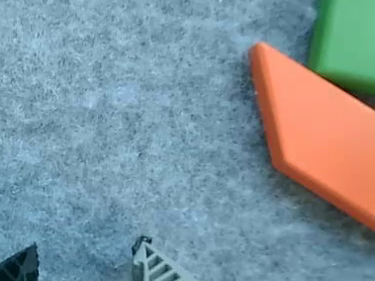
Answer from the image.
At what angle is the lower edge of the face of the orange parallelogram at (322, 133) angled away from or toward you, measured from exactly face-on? 9° toward
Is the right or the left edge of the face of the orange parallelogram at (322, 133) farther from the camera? Right
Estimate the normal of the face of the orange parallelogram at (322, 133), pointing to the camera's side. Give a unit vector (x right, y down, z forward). (0.15, -0.14, -0.98)
